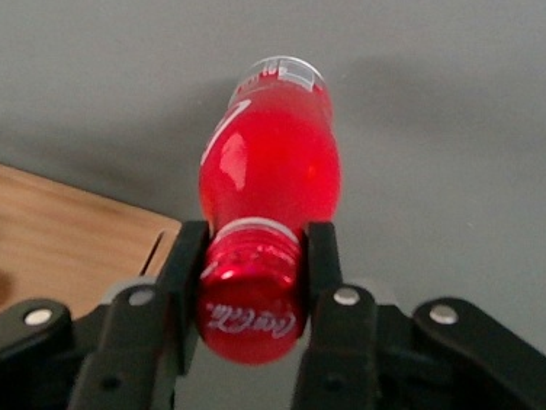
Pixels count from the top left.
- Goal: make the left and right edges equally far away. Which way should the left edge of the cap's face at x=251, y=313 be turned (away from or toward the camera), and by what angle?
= Turn it 4° toward the camera
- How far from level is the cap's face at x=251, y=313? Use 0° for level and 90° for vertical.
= 4°
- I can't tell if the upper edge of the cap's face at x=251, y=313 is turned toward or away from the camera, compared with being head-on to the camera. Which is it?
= Toward
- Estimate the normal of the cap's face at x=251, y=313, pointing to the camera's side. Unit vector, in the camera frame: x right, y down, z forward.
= x=-0.02, y=0.42, z=-0.91
